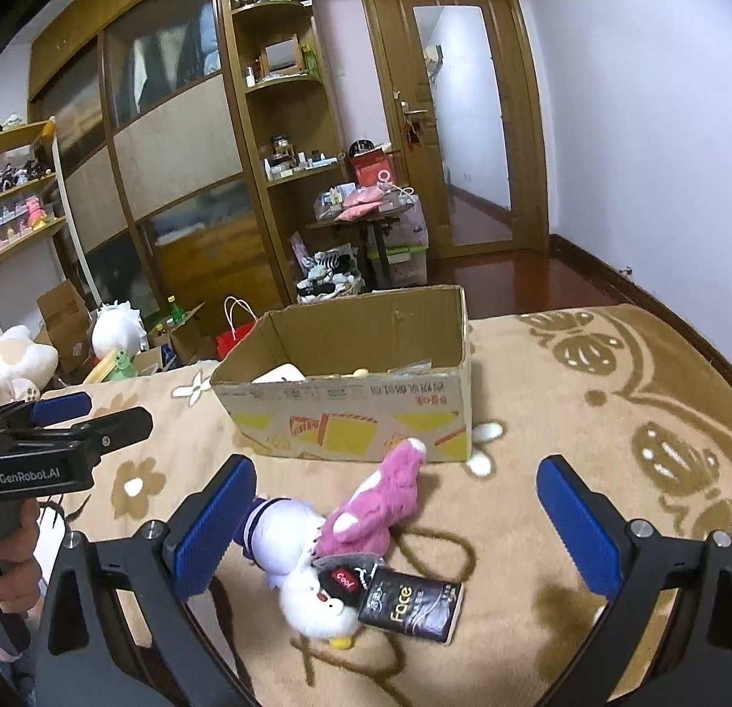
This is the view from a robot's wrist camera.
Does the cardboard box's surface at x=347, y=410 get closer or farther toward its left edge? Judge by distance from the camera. Farther.
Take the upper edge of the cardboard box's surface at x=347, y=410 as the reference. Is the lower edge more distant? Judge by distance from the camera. Yes.
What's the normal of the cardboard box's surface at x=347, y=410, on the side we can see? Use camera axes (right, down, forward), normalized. x=-0.21, y=0.61, z=-0.76
